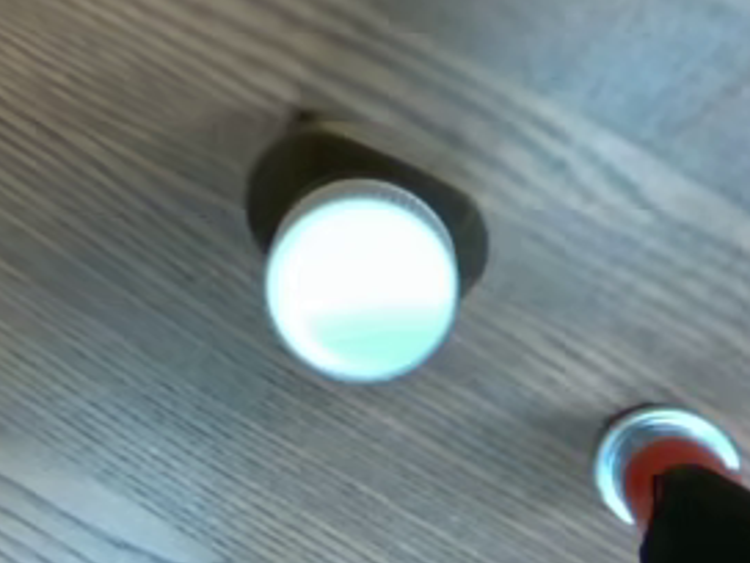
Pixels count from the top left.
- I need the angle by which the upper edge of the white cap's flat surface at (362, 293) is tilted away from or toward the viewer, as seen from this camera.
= toward the viewer by 14°
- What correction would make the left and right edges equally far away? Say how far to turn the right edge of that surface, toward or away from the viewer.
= 0°
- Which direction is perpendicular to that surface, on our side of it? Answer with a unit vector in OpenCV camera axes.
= [0.01, 0.23, -0.97]
